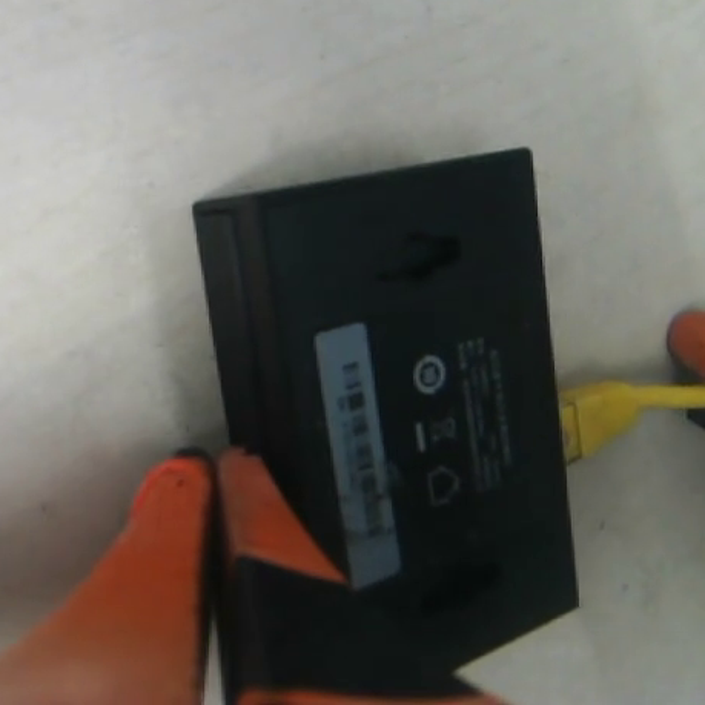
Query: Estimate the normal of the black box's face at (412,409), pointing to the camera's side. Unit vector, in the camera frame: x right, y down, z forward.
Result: x=0.56, y=0.11, z=-0.82
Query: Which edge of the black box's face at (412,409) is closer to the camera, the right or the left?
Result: the left edge
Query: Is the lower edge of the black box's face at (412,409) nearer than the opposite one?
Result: no
